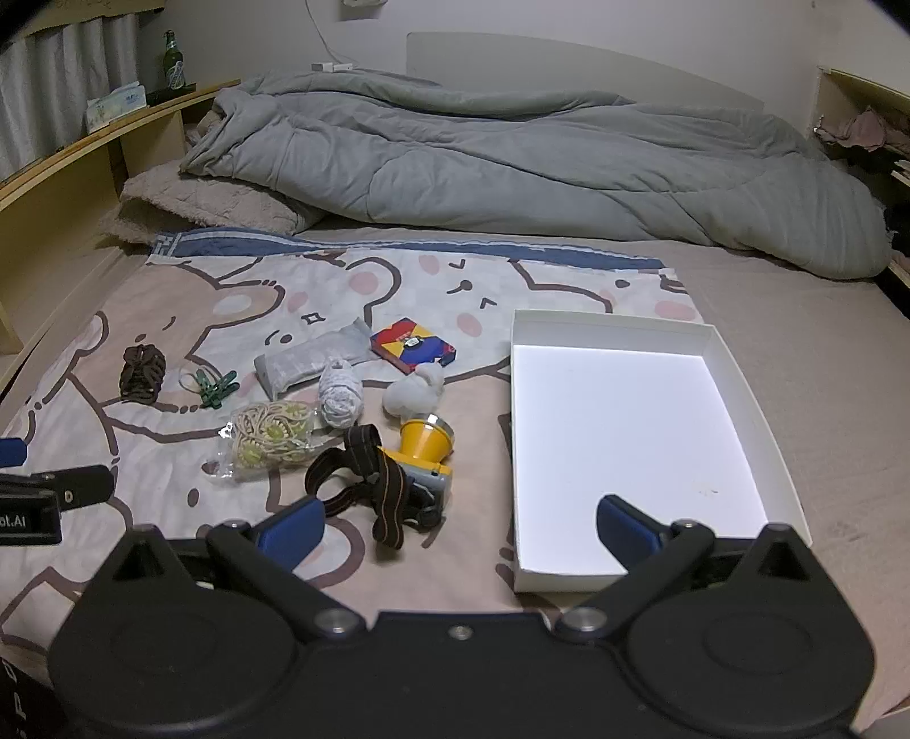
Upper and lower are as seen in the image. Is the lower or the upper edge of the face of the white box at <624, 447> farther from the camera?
The upper edge.
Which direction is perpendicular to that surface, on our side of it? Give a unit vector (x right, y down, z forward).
(-0.01, -0.74, -0.67)
